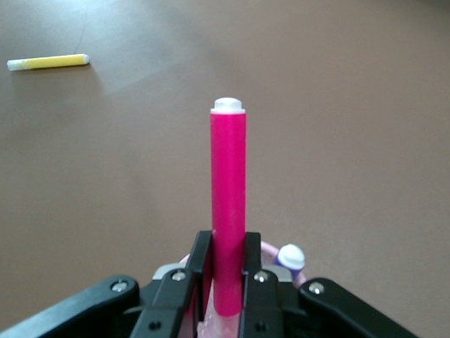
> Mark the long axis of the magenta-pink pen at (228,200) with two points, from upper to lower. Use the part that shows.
(227,97) and (228,316)
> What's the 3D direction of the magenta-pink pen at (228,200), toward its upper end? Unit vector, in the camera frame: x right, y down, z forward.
[-0.01, -0.97, -0.24]
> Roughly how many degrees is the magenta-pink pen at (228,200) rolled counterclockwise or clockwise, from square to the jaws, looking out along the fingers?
Clockwise by 1°
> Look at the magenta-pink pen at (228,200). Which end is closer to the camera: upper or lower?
Upper
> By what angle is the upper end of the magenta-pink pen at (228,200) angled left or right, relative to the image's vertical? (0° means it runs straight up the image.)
0°
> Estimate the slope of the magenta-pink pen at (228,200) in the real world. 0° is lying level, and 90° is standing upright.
49°
